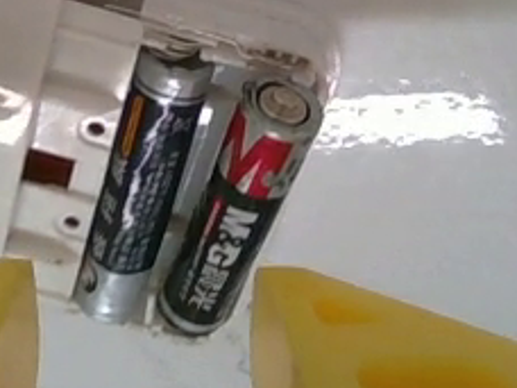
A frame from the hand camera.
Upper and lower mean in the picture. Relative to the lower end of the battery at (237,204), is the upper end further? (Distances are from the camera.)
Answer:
No
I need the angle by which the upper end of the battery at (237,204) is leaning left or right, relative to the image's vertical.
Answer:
Right by 24°
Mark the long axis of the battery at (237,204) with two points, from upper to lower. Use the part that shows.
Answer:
(290,83) and (180,332)
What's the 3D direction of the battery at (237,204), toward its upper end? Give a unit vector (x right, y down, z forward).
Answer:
(0.33, -0.70, -0.64)
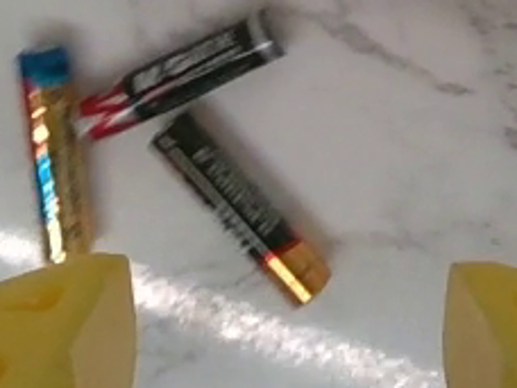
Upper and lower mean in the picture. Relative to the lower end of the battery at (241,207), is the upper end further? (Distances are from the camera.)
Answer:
No
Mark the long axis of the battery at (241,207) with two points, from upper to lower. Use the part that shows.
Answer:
(168,125) and (316,293)
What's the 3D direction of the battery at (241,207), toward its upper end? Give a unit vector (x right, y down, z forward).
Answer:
(-0.66, -0.73, -0.17)
